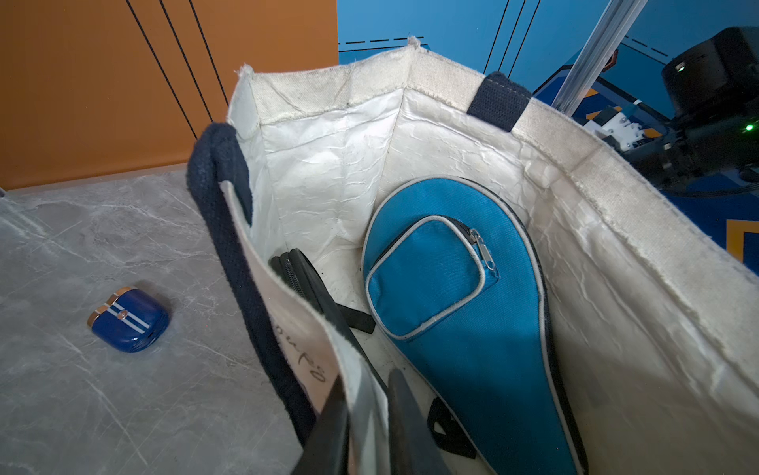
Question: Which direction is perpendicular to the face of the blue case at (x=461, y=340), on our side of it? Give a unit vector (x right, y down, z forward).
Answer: x=-0.64, y=0.18, z=-0.74

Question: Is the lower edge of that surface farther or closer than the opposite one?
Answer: farther

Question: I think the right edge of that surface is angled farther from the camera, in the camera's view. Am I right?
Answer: no

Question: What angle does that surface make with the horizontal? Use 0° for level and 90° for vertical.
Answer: 63 degrees

